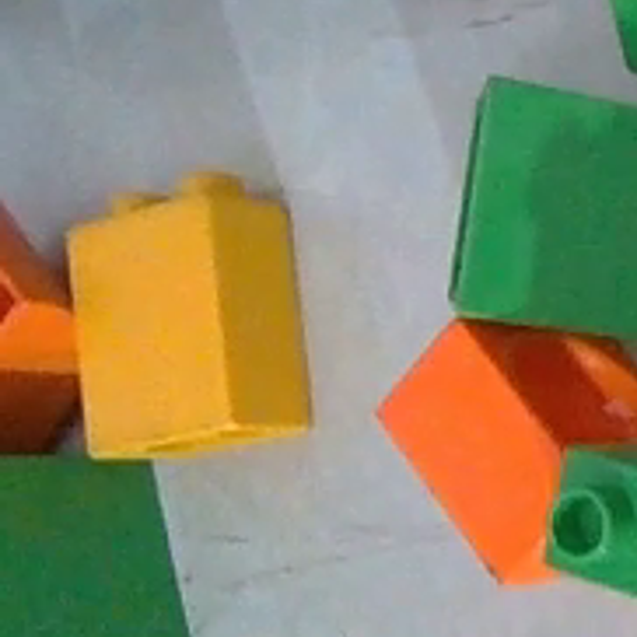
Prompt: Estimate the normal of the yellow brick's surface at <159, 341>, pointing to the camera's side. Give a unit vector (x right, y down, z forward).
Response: [-0.73, -0.06, -0.68]

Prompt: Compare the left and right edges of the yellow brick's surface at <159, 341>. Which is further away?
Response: left

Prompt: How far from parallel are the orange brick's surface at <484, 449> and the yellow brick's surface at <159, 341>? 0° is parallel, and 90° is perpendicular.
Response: 1°

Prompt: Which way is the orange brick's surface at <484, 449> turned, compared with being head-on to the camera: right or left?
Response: left

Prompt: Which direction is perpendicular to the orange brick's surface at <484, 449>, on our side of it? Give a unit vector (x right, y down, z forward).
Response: [-0.74, -0.05, -0.68]

